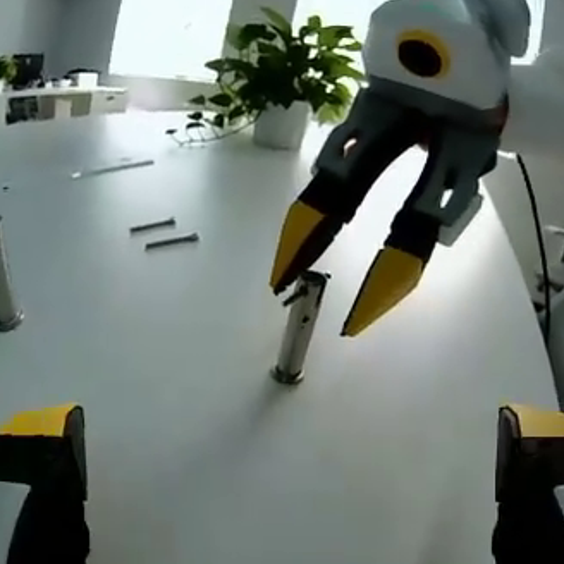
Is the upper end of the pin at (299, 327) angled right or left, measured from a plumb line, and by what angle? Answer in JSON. {"direction": "left", "degrees": 1}
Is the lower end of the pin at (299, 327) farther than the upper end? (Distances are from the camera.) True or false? True
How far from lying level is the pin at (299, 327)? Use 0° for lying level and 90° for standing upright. 88 degrees
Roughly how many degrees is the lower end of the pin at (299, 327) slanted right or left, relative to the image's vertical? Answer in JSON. {"direction": "left", "degrees": 14}
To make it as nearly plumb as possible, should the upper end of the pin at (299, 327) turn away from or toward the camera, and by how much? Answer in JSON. {"turn": "toward", "degrees": 2}
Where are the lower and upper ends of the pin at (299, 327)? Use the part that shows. (285, 384) and (314, 270)
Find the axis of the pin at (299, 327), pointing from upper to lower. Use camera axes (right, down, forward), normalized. (-0.18, 0.87, 0.46)
